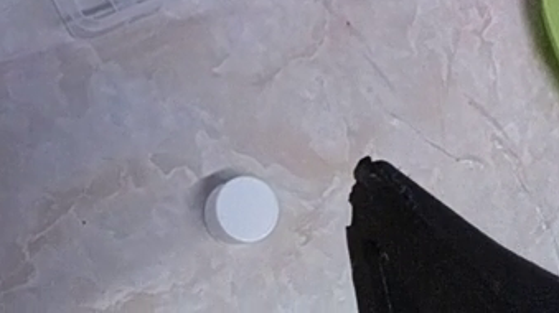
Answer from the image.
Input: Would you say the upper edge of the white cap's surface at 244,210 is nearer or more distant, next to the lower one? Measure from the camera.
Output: more distant
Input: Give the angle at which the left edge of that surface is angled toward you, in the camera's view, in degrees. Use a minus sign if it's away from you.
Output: 24
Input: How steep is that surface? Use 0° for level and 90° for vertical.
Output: 1 degree
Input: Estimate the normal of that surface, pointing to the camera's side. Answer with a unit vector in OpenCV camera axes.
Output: (0.45, -0.26, -0.86)
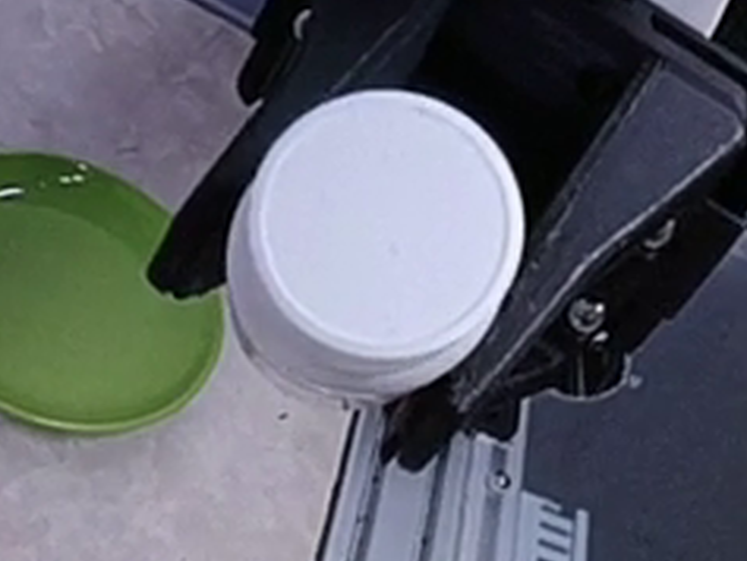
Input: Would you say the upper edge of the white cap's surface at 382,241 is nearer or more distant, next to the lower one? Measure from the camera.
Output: more distant
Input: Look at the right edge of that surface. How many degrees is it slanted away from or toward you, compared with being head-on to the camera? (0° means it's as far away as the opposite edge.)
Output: 7 degrees away
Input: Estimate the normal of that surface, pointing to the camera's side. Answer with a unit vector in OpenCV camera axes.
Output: (0.10, -0.17, -0.98)
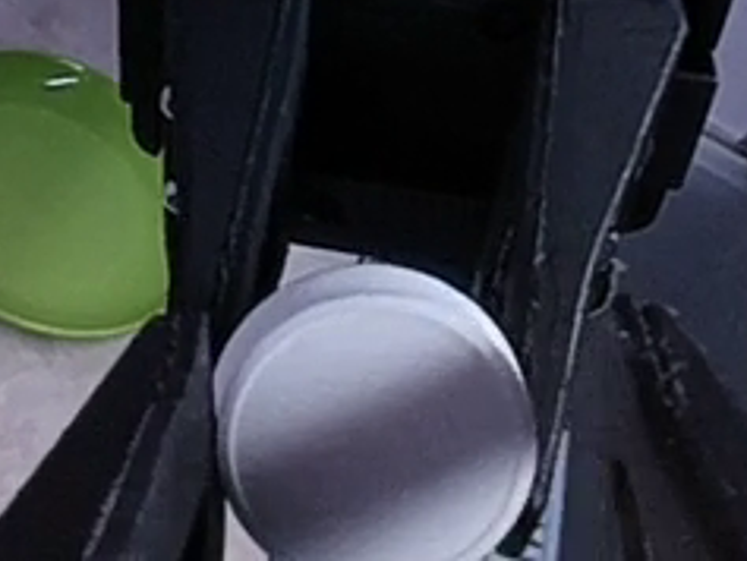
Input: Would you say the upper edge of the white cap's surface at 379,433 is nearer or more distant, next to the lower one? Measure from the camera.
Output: nearer
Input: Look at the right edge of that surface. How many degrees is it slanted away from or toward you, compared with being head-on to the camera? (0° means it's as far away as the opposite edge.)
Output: 4 degrees away
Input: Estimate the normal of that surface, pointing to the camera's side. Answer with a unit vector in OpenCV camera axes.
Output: (0.07, 0.08, -0.99)
